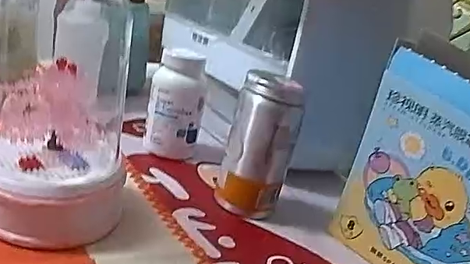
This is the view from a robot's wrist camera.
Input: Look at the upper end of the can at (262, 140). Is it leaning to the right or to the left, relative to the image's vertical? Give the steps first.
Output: Ends: upper (281, 64); lower (241, 216)
Result: Right
